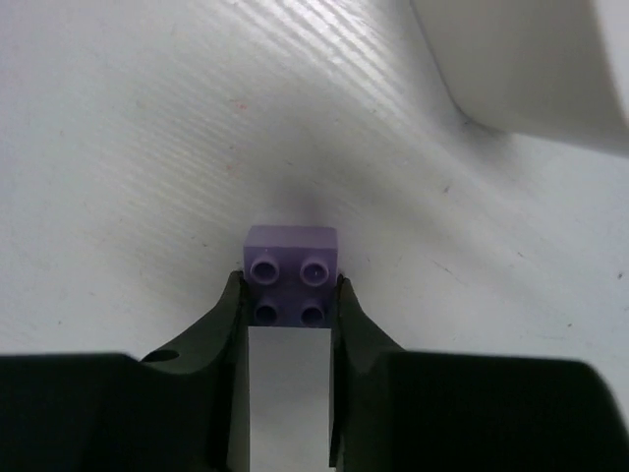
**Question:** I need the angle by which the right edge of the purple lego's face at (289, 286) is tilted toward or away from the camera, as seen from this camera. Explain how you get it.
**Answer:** Normal (right, down, forward): (-0.01, 0.32, -0.95)
Result: Toward by 4°.

